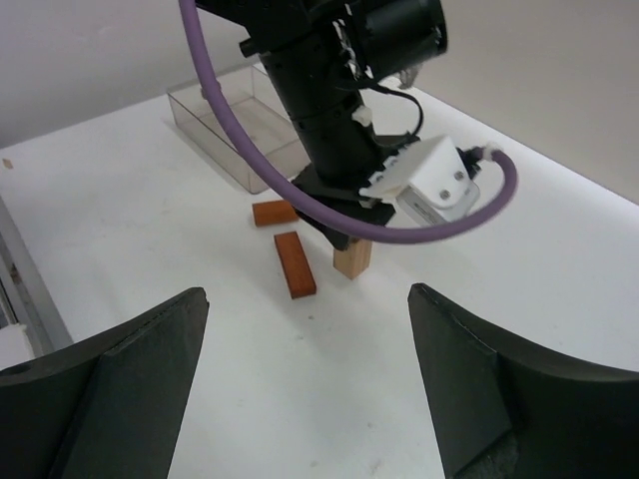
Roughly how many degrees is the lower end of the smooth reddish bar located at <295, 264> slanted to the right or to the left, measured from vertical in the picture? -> 18 degrees to the right.
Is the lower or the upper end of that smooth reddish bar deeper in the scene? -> The upper end.
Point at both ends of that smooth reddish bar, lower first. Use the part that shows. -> <306, 296> and <285, 232>
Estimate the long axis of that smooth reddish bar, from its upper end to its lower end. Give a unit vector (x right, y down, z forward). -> x=0.29, y=0.74, z=-0.61
